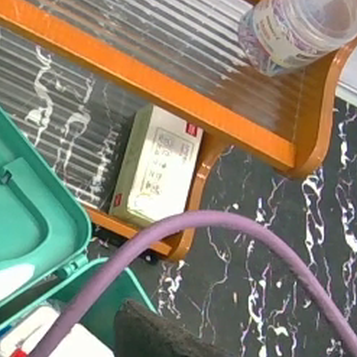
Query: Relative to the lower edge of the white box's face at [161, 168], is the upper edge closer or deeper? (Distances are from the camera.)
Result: Deeper
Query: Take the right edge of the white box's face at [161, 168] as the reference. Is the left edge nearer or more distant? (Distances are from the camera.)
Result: Nearer
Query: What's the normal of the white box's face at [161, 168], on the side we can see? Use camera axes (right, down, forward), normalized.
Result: (0.55, -0.24, -0.80)
